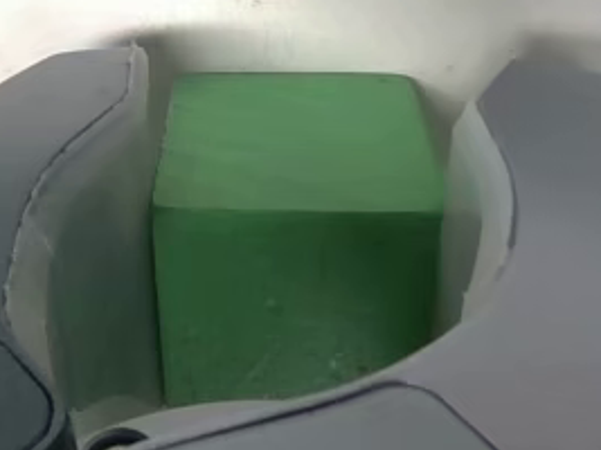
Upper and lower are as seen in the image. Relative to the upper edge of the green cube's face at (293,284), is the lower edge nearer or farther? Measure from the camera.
Farther.

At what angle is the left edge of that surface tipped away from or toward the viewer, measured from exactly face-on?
0 degrees.

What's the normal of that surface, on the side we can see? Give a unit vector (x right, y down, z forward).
(0.01, 0.50, -0.87)

